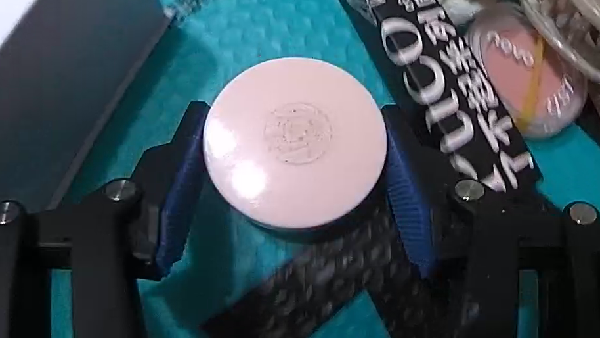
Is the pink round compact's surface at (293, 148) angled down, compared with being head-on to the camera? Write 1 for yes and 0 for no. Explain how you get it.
Normal (right, down, forward): (0.03, -0.25, -0.97)
Result: 0

